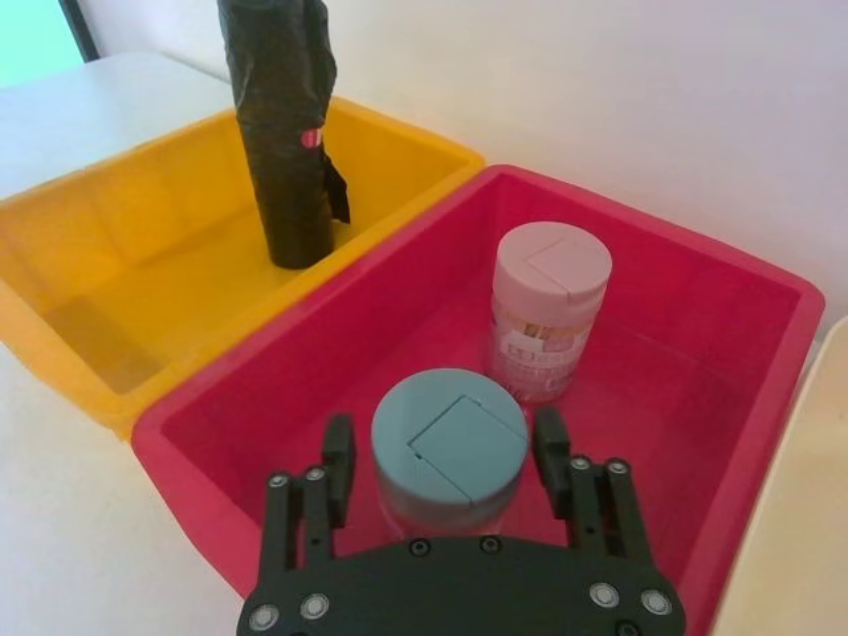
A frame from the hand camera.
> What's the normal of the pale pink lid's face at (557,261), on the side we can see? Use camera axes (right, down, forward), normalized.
(-0.03, -0.65, -0.76)
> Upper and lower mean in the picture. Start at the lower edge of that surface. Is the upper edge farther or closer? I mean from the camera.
farther
